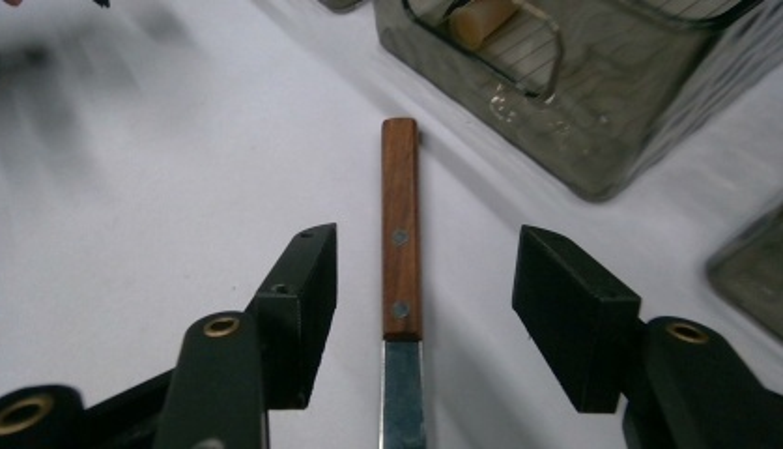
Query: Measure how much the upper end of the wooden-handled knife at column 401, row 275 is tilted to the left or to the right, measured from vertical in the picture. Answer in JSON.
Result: {"direction": "left", "degrees": 1}
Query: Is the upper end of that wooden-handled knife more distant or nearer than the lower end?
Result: more distant
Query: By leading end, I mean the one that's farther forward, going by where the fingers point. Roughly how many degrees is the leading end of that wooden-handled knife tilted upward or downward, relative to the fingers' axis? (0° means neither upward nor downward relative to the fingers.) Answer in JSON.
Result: {"direction": "up", "degrees": 45}
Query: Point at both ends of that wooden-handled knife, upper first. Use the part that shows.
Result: column 400, row 118 and column 403, row 448
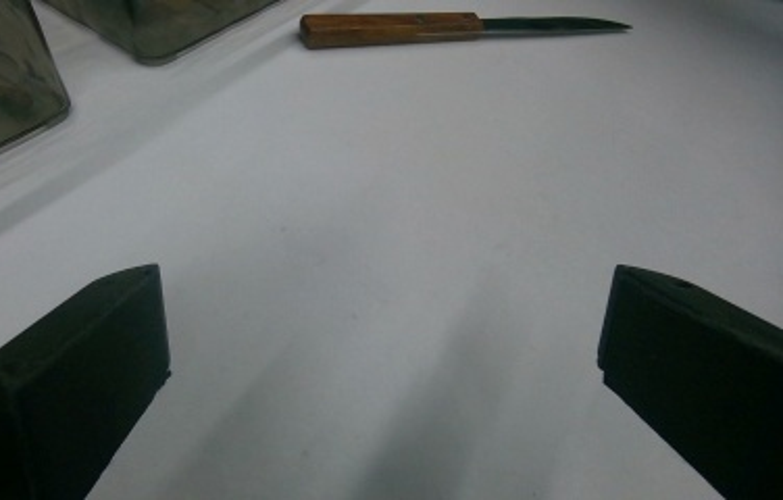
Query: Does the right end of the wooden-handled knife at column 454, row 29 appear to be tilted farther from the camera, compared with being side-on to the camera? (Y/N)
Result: Y
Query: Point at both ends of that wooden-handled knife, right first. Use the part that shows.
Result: column 630, row 23 and column 300, row 34
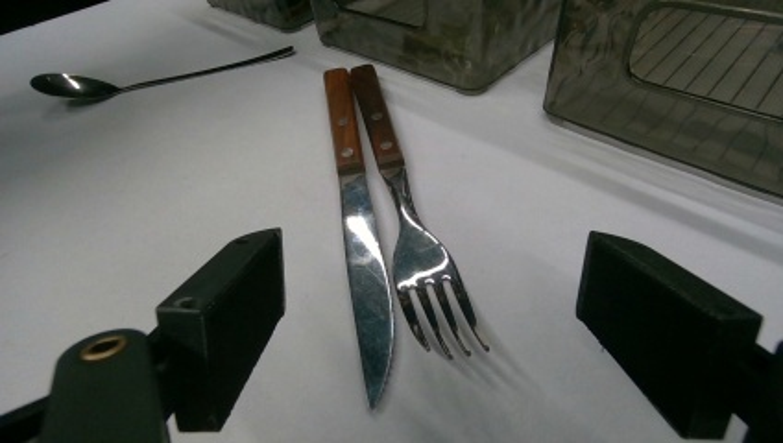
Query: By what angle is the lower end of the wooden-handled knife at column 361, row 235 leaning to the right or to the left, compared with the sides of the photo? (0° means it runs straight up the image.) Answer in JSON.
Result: {"direction": "right", "degrees": 9}
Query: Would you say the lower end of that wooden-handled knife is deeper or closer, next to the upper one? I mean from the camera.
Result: closer
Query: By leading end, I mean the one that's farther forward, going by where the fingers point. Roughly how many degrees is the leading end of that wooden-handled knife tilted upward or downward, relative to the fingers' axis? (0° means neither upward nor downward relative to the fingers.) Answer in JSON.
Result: {"direction": "up", "degrees": 32}
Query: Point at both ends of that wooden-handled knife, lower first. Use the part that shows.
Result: column 387, row 404 and column 335, row 70
